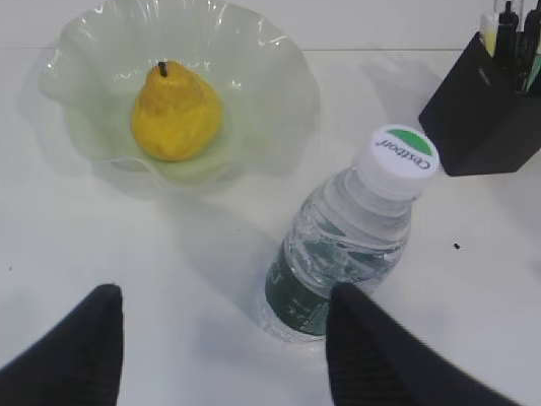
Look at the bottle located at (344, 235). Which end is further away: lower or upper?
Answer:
The lower end.
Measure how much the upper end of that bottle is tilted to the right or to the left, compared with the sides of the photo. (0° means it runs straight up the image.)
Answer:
38° to the right.
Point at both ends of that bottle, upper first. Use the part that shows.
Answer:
(423, 135) and (268, 332)
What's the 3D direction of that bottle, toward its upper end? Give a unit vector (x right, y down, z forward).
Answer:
[0.35, -0.63, -0.70]
